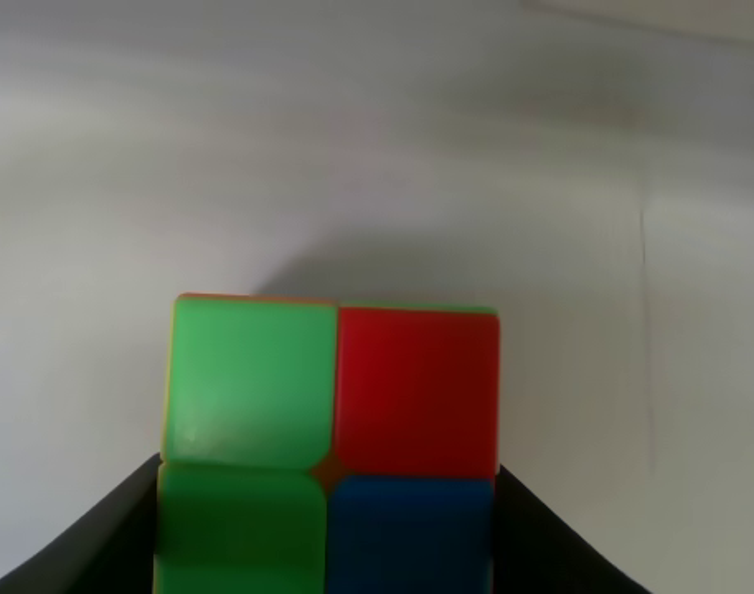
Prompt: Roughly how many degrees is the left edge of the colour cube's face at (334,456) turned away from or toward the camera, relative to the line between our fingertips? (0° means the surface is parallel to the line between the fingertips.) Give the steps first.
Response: Normal (right, down, forward): x=0.11, y=-0.10, z=-0.99
Line between the fingertips: x=1.00, y=0.03, z=0.09
Result: 1° toward

